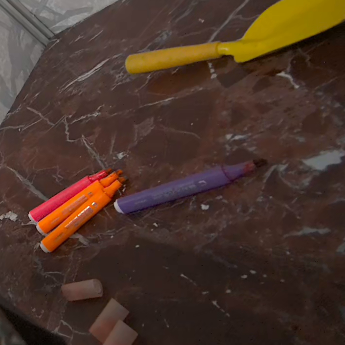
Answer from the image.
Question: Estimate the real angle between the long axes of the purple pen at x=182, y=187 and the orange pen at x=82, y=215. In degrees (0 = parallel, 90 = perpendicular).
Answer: 30°

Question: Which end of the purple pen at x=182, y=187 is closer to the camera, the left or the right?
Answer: right

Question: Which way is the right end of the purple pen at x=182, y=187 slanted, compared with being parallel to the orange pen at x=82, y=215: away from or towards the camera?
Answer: towards

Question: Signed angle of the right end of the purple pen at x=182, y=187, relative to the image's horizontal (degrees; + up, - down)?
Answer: 17

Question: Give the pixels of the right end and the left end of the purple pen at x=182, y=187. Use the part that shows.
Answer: x=266, y=161 and x=115, y=208

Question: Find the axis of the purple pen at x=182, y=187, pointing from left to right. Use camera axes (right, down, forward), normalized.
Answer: x=0.87, y=-0.40, z=-0.30

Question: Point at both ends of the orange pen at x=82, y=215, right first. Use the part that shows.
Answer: x=125, y=178 and x=42, y=249

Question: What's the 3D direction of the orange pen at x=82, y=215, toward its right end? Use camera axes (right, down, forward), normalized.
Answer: x=0.70, y=-0.70, z=0.09

